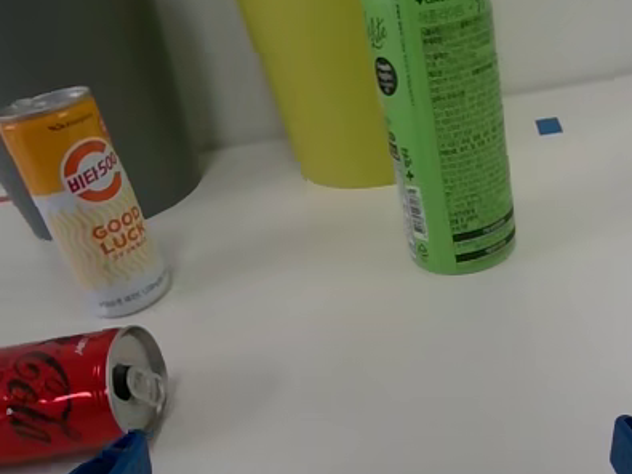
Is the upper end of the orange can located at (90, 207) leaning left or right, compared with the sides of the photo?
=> Left
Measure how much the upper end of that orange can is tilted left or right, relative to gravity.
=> 0°
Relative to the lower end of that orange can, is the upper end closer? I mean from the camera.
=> Yes
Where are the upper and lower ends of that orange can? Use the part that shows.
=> (38, 95) and (139, 309)
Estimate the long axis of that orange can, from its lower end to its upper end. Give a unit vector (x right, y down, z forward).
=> [-0.26, -0.87, -0.42]
